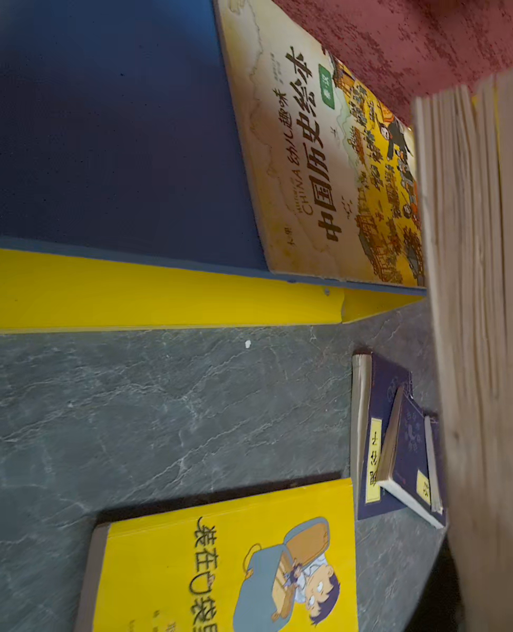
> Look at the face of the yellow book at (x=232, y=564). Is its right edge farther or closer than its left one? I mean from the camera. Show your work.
Normal (right, down, forward): [0.62, -0.26, -0.74]
Result: farther
